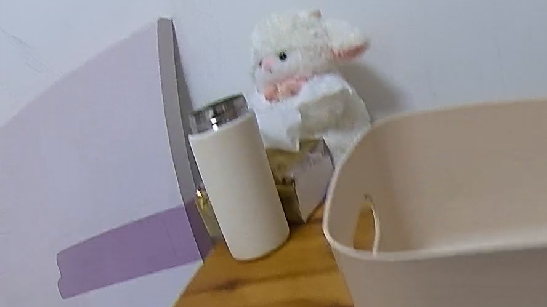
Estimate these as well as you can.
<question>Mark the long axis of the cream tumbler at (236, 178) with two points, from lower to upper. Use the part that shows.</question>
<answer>(261, 256) and (216, 100)</answer>
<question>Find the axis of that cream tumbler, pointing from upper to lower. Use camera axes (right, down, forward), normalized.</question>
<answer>(0.26, 0.93, 0.26)</answer>
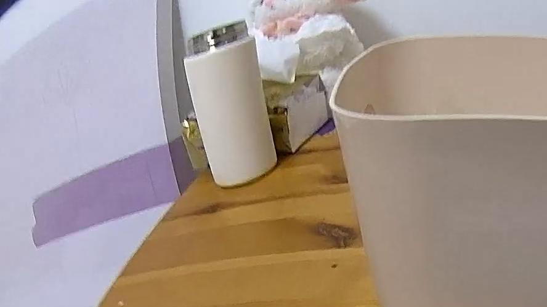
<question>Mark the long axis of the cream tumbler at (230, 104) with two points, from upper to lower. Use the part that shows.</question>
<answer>(219, 26) and (246, 182)</answer>
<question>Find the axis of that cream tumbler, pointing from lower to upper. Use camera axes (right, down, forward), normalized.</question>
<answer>(-0.21, -0.91, -0.36)</answer>
